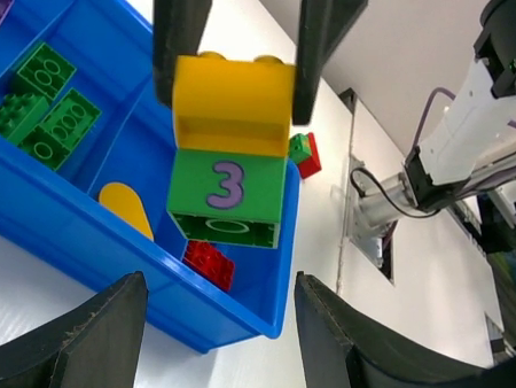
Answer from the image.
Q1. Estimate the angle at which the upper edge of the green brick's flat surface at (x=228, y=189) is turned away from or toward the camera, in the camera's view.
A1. 18° away from the camera

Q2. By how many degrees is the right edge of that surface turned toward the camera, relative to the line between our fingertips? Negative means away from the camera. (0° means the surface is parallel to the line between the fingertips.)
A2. 4

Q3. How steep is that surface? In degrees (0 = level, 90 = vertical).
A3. 50°

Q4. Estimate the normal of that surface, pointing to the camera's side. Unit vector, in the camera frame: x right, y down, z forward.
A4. x=-0.02, y=-0.31, z=-0.95

